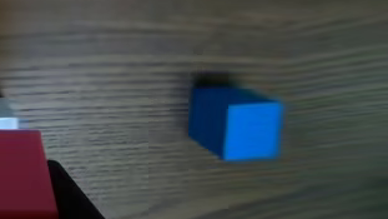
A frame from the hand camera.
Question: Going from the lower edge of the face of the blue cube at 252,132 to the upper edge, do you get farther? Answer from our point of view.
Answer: No.

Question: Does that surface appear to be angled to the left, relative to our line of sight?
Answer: No.

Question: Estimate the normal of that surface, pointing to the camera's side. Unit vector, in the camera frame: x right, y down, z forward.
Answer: x=0.49, y=0.28, z=-0.82

